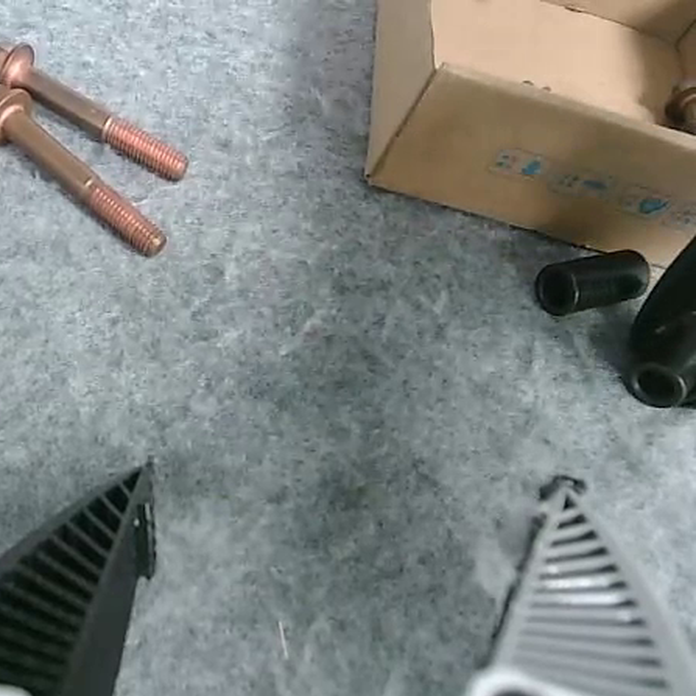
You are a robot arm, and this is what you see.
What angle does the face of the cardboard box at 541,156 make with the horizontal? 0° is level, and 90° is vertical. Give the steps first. Normal (right, down, forward): (-0.07, 0.84, -0.53)
Up: (0.35, -0.48, -0.80)
Result: 90 deg
